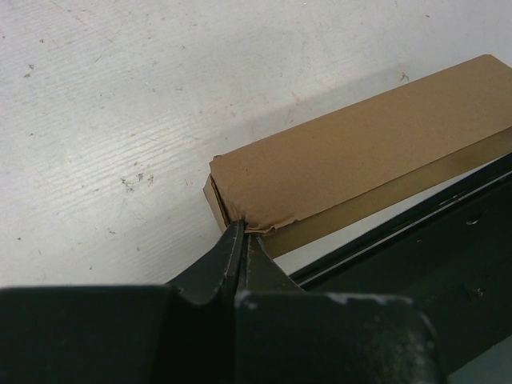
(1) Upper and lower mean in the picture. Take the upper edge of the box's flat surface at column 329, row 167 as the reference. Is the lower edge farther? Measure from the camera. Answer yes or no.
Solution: No
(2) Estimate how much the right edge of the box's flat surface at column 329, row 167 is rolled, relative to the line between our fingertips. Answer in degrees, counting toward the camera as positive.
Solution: -1
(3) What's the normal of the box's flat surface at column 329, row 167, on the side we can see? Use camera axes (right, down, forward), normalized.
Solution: (0.02, -0.50, -0.87)
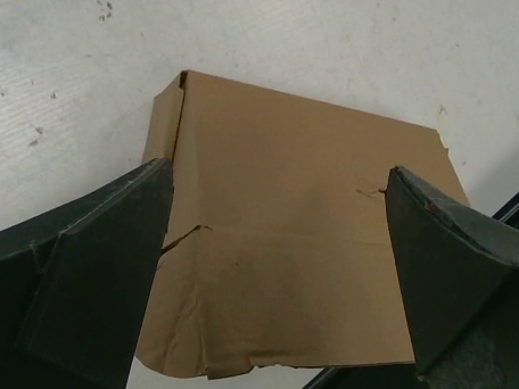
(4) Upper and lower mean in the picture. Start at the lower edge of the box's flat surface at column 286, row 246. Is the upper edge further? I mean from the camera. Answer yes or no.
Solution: Yes
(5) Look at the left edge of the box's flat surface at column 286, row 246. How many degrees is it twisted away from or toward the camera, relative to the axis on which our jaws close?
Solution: 30° toward the camera
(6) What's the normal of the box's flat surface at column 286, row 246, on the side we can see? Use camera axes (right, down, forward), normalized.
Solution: (0.45, -0.40, -0.80)
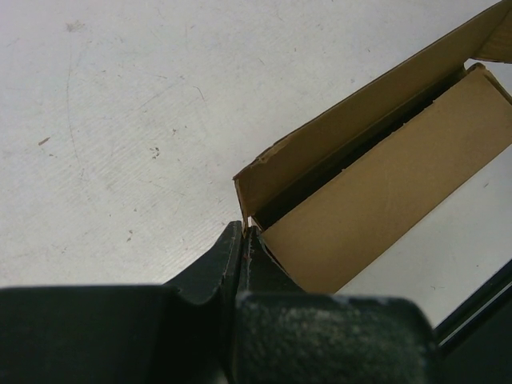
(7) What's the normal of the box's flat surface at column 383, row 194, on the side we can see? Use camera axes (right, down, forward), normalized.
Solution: (0.05, -0.15, -0.99)
